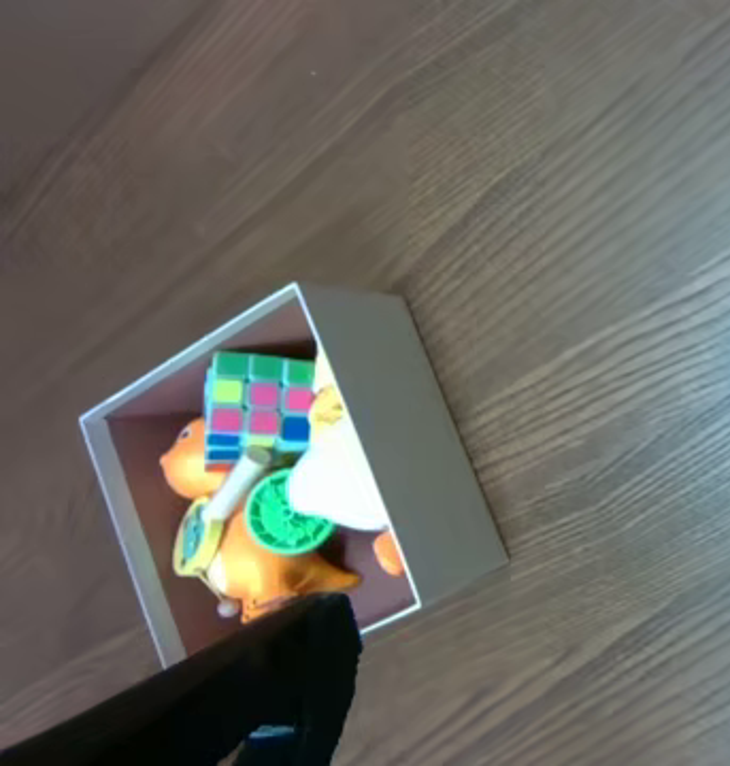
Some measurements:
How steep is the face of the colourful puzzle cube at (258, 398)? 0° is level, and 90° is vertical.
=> 53 degrees
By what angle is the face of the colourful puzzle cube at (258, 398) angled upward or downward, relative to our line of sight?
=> 19 degrees upward
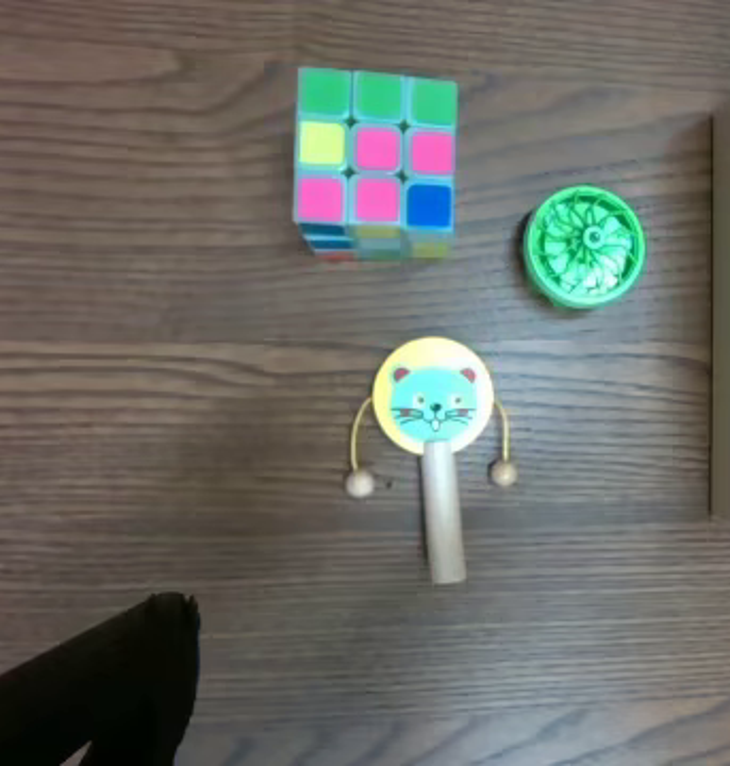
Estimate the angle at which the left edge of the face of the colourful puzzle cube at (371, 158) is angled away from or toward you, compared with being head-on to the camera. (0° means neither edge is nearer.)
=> 3 degrees away from me
